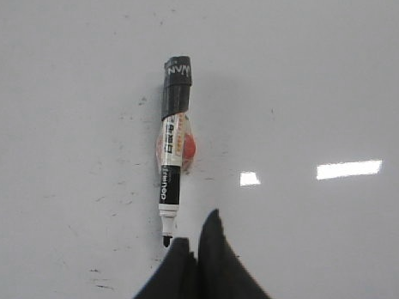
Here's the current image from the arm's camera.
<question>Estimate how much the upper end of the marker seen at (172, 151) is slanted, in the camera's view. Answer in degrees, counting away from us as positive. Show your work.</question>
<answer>Ends: upper (177, 55); lower (167, 246)
Axis, lower to upper (right, down, forward): [0.05, -0.99, 0.09]
Result: 5</answer>
